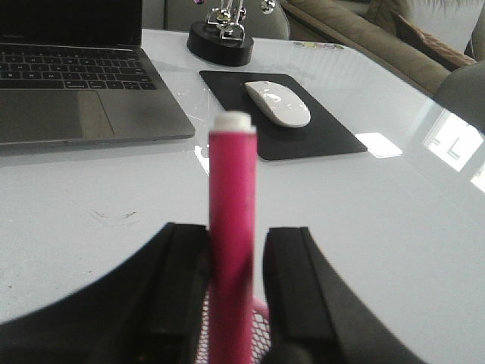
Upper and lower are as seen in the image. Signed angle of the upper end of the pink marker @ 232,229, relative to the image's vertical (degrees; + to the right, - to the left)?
1
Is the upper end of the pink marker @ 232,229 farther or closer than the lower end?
Closer
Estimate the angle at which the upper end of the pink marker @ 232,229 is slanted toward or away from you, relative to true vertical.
Away from me by 23 degrees
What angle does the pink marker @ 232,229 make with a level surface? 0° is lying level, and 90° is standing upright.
61 degrees
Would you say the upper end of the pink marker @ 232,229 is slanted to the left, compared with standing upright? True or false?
True
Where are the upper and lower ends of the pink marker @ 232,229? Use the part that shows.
234,111 and 230,363
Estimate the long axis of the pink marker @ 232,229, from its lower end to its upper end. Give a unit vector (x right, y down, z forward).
[0.02, -0.97, -0.24]
